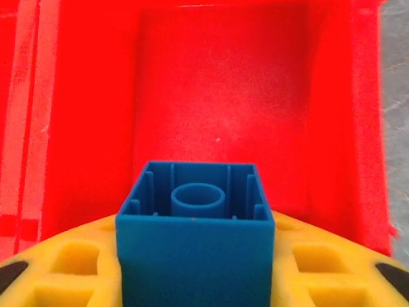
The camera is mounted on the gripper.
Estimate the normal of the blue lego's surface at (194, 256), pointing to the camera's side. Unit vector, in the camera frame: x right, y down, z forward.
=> x=-0.06, y=0.33, z=-0.94
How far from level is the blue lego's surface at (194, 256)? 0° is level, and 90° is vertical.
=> 18°
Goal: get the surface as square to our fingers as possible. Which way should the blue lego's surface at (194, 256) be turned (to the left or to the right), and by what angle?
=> turn it right by 4°
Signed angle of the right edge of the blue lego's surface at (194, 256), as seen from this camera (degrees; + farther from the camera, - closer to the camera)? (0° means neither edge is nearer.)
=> -6
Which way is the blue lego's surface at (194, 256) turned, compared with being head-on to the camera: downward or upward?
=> down
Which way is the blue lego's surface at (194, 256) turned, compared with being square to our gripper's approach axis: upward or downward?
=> up
